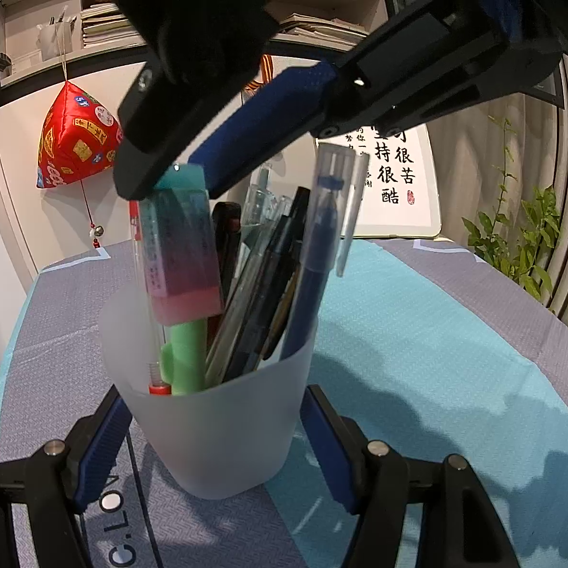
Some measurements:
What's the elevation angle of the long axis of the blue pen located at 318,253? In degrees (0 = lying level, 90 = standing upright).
78°

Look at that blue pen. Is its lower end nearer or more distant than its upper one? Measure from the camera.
More distant

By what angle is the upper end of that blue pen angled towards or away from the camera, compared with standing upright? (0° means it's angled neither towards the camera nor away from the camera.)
Away by 9°

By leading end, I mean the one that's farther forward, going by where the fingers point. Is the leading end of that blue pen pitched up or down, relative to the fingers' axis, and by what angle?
Down by 73°

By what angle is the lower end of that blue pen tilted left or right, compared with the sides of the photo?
Left by 13°

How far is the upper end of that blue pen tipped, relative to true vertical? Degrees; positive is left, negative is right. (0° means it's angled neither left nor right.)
-8

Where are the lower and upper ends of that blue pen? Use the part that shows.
290,361 and 338,145

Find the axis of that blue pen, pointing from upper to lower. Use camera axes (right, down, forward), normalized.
[-0.19, 0.89, 0.41]

